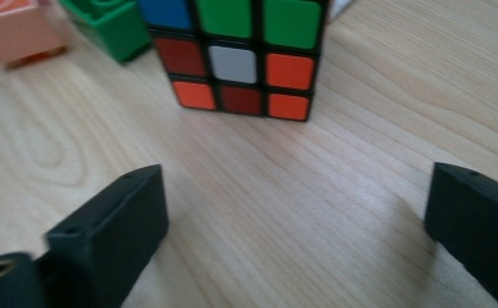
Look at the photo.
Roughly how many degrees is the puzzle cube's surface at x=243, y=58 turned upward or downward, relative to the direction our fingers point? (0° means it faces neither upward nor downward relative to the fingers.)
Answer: 42° downward.
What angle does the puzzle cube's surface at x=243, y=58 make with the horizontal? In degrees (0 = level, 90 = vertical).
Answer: 88°.
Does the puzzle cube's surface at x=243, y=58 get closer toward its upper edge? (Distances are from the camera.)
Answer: Yes.
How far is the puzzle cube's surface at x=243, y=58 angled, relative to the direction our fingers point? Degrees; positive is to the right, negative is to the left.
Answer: -9
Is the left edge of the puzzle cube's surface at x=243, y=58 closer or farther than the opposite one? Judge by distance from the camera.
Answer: Farther.
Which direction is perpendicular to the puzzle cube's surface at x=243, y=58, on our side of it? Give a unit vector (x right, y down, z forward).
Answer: [-0.16, 0.86, -0.49]
